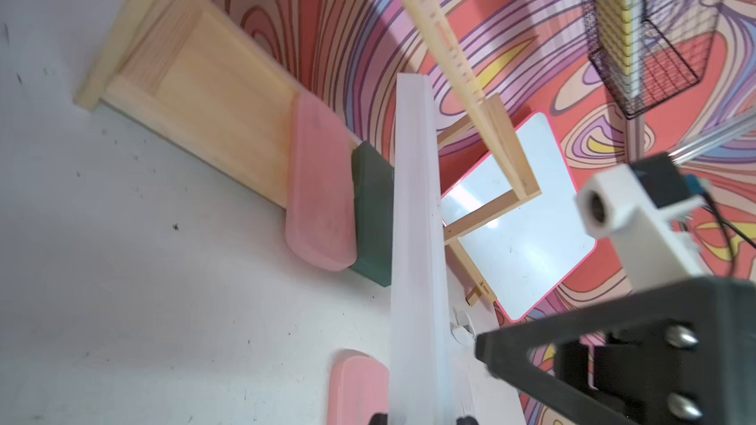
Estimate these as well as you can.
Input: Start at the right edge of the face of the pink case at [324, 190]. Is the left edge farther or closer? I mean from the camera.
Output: closer
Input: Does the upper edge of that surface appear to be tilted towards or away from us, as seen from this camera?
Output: away
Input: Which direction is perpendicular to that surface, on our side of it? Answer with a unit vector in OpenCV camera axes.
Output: (0.73, -0.45, -0.52)
